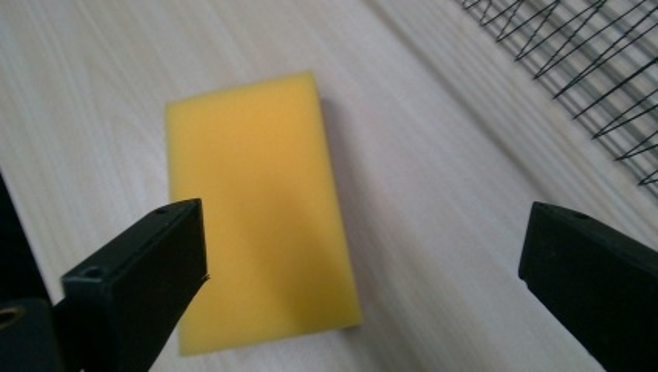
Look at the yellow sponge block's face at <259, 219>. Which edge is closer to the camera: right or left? Right.
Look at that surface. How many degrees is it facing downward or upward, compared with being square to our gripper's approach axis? 30 degrees up.
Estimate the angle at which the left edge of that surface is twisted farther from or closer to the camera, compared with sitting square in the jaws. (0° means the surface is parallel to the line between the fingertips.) 6 degrees farther.
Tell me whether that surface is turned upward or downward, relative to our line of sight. Up.
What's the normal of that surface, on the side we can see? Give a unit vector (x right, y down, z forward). [-0.10, -0.23, -0.97]
